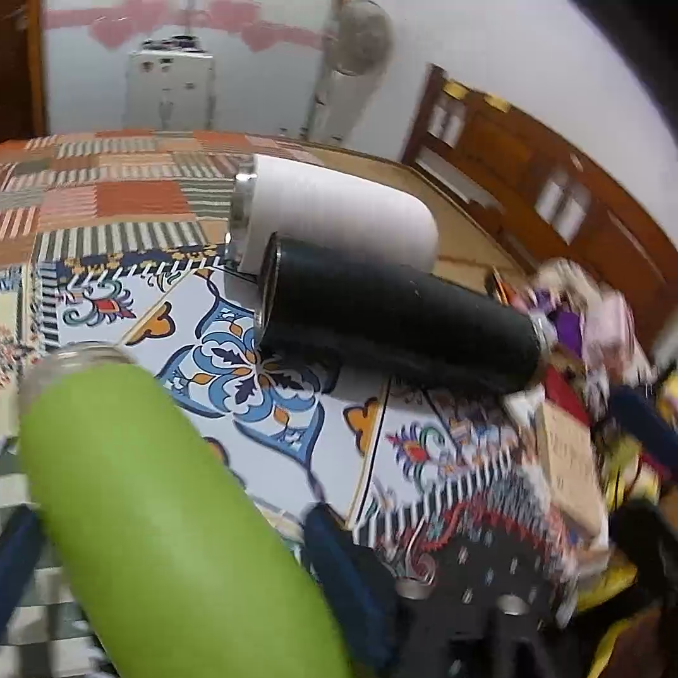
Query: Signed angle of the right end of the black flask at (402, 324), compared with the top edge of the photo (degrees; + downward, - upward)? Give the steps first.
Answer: Ends: right (541, 374); left (256, 289)
Result: 17
